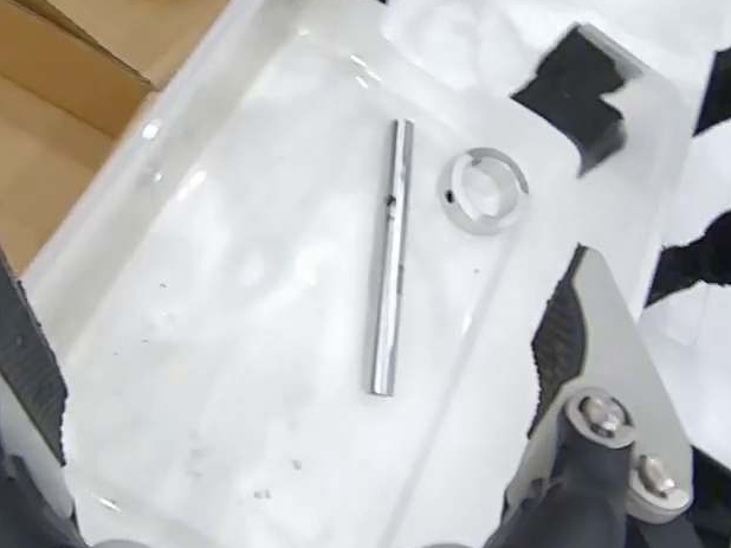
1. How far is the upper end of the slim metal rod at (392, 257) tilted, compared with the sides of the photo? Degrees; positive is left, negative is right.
-5
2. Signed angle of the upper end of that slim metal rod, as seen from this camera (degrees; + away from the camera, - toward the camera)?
17
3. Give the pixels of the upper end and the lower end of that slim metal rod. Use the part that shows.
(403, 119) and (381, 396)
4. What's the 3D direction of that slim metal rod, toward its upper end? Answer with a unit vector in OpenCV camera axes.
x=0.10, y=-0.96, z=0.25
